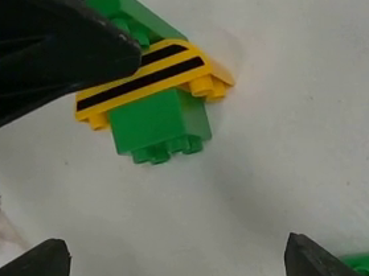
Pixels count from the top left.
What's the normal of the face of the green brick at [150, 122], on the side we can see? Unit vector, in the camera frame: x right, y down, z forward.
x=-0.34, y=-0.04, z=-0.94
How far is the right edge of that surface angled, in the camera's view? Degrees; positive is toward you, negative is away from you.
24
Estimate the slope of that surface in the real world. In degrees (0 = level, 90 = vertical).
3 deg
